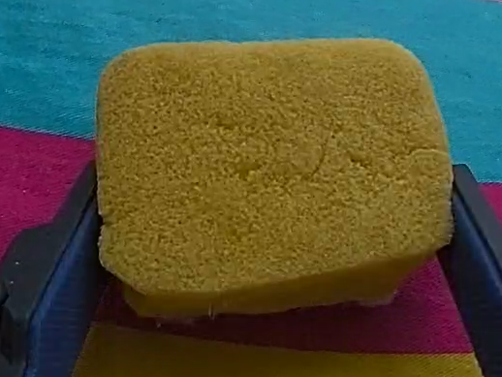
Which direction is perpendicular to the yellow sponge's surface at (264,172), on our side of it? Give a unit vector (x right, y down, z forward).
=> (0.07, -0.30, -0.95)
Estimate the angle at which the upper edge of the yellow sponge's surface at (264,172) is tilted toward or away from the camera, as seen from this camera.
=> 19° away
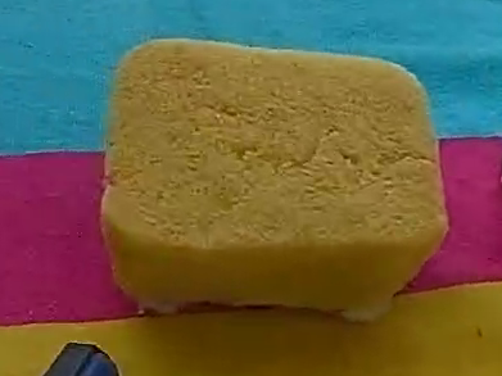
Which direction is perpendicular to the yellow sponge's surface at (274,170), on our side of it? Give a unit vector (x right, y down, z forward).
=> (0.12, -0.50, -0.86)
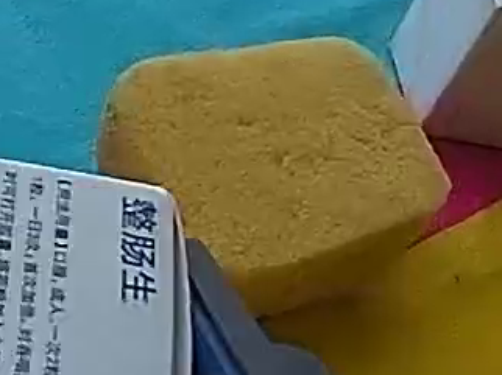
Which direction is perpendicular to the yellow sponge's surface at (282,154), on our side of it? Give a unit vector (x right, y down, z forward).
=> (0.39, -0.53, -0.75)
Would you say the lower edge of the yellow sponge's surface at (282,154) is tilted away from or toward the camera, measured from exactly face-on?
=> toward
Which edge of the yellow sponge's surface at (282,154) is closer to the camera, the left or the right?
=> left
